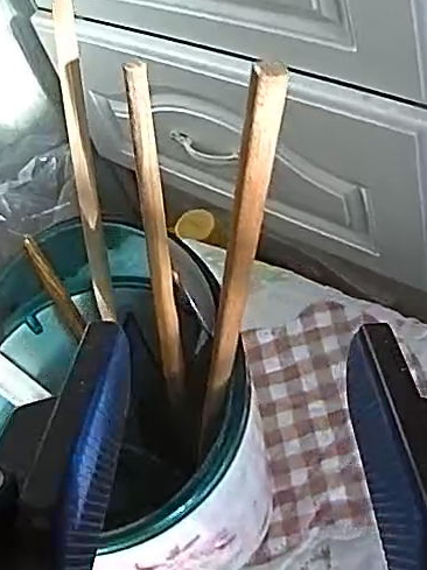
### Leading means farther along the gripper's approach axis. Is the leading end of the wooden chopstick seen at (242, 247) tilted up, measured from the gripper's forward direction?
No

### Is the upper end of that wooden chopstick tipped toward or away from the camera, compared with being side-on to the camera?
Toward

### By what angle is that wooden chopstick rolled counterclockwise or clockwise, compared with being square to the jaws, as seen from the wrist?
6° clockwise

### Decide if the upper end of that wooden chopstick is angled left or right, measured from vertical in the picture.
Right

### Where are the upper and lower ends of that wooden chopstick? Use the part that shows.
(272, 64) and (210, 430)

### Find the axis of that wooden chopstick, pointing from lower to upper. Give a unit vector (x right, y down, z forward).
(0.09, -0.65, -0.75)

